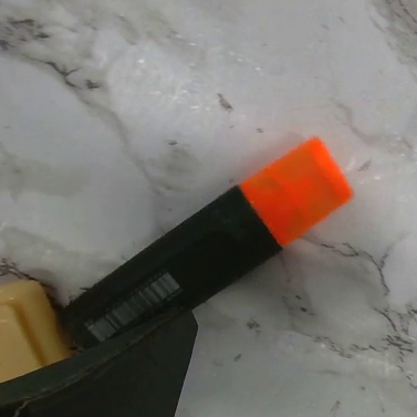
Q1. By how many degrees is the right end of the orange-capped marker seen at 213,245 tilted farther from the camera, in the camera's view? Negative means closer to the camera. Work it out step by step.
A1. Ends: right 337,165; left 72,337
Axis, left to right (right, down, forward): [0.83, -0.56, -0.06]
Result: -6

